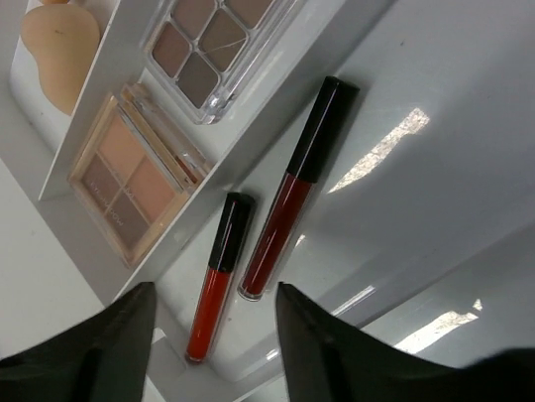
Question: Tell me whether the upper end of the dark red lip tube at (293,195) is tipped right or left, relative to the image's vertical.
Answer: right

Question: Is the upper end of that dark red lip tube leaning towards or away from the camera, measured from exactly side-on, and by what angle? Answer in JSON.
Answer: {"direction": "towards", "degrees": 21}

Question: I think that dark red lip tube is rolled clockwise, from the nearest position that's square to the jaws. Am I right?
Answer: yes

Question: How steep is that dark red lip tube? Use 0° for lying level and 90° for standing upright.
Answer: 1 degree

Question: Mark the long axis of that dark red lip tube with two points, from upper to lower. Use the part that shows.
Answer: (343,81) and (247,299)

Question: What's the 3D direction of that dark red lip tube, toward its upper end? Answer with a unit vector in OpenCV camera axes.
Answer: [0.35, -0.86, -0.37]

